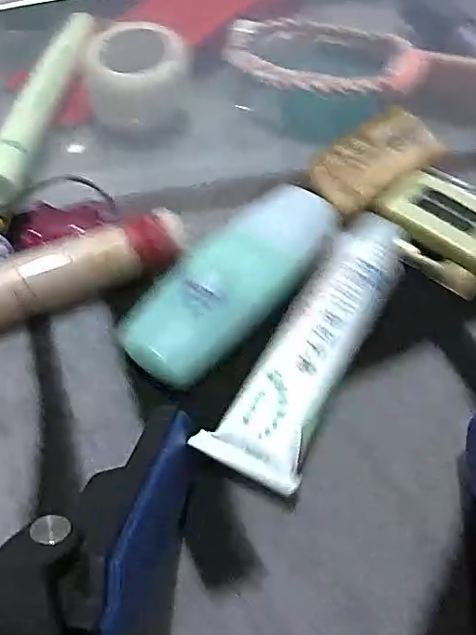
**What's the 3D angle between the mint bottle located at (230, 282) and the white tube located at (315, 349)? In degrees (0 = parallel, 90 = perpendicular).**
9 degrees

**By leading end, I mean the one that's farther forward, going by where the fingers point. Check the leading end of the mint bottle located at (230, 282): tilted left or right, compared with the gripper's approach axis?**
Right

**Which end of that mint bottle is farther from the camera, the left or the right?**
Right

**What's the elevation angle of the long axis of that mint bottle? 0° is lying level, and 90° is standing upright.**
3 degrees

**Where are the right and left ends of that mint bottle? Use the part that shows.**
(323, 196) and (139, 370)

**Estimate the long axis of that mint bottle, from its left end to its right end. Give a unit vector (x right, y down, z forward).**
[0.64, -0.64, 0.44]

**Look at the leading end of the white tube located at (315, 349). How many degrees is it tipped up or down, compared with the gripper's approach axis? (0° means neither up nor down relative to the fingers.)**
33 degrees up

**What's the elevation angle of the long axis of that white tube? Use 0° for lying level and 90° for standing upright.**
4 degrees

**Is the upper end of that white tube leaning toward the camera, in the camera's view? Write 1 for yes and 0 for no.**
0

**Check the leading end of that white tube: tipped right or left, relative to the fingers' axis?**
Right

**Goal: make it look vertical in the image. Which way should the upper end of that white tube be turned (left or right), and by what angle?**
Turn it 30 degrees left

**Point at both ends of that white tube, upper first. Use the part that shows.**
(389, 222) and (240, 475)

